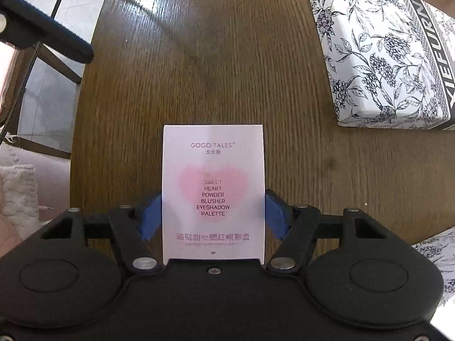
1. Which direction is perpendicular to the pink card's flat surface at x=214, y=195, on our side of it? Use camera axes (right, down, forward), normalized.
(0.09, -0.08, -0.99)
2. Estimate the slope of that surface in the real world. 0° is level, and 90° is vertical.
3°
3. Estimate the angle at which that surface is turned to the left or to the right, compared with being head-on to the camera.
To the right by 2°
